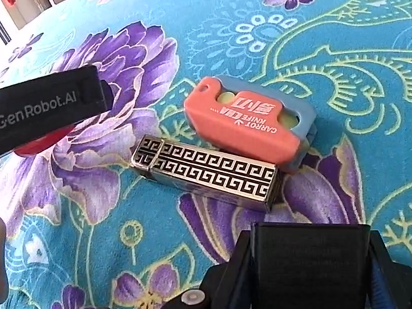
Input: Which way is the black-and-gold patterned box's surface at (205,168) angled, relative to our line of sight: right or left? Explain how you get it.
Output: Normal (right, down, forward): x=-0.28, y=-0.53, z=-0.80
Result: left
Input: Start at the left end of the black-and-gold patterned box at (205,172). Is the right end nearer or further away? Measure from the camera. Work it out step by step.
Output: Ends: right (279,192); left (132,151)
Axis, left to right (right, down, forward): x=0.87, y=0.22, z=-0.45
Result: nearer
